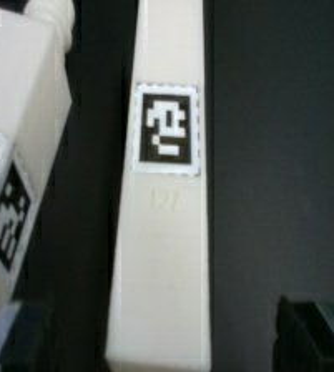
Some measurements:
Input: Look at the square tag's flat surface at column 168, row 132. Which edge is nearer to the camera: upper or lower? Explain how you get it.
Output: Normal (right, down, forward): [0.04, -0.55, -0.84]
Result: lower
